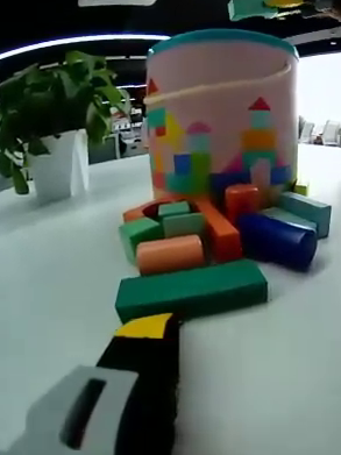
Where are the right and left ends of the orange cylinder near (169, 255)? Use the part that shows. (203, 249) and (136, 260)
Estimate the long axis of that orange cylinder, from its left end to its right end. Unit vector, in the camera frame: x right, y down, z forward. (0.99, -0.16, -0.02)
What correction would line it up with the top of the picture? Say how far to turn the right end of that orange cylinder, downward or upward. turn it downward by 10°
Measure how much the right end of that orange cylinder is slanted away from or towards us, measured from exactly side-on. towards us by 2°
